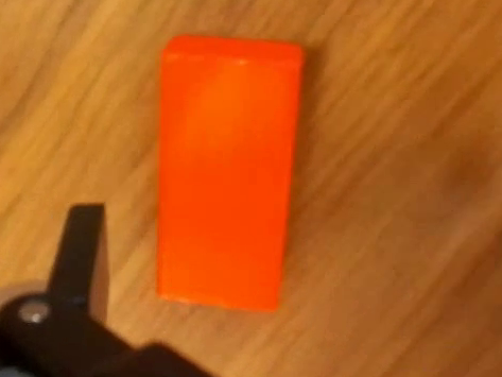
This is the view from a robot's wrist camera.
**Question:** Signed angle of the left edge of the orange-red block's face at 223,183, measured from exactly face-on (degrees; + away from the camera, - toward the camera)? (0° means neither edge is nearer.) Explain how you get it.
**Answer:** Normal (right, down, forward): (-0.07, 0.46, -0.88)
Result: 7

